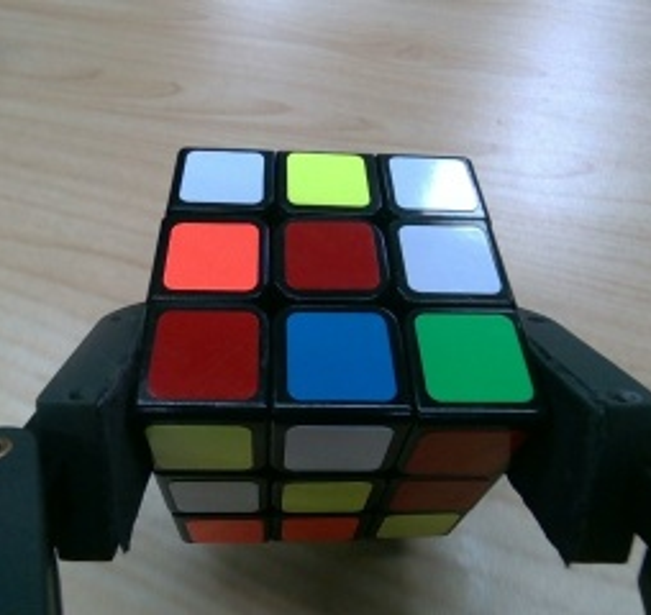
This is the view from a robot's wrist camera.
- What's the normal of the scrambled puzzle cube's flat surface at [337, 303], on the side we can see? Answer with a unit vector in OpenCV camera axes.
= (0.11, -0.57, -0.81)
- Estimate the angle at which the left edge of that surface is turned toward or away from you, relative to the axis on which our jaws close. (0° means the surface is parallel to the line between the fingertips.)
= toward by 2 degrees
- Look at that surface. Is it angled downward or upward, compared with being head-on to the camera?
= up
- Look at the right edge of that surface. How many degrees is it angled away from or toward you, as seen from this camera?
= away by 9 degrees
